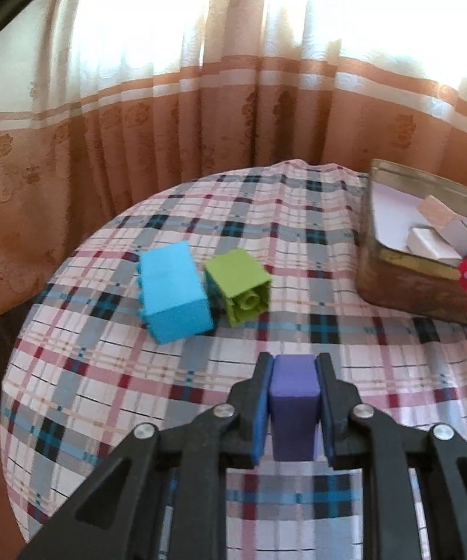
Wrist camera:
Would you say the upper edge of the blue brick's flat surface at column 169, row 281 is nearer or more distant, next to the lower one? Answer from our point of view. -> More distant
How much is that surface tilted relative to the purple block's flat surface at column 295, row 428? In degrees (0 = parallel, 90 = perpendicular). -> 61 deg
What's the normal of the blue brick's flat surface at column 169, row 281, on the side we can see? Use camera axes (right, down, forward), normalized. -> (-0.07, -0.71, -0.70)
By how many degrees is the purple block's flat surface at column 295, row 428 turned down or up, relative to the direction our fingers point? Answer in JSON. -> {"direction": "down", "degrees": 4}
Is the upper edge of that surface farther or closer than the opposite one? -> Closer
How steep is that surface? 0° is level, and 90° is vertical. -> 62 deg
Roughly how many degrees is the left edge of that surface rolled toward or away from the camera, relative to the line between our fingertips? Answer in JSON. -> {"direction": "toward", "degrees": 1}
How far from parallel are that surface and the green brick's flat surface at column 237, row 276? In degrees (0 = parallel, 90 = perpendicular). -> 62 deg
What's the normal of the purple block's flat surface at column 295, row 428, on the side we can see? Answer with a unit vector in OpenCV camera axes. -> (-0.19, 0.27, -0.94)
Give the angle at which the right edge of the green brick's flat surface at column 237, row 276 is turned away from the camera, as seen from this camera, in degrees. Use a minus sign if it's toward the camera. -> -4
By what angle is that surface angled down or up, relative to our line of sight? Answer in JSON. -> {"direction": "up", "degrees": 46}
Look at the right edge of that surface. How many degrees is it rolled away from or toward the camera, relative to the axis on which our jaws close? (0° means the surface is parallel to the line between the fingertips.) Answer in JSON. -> {"direction": "away", "degrees": 5}
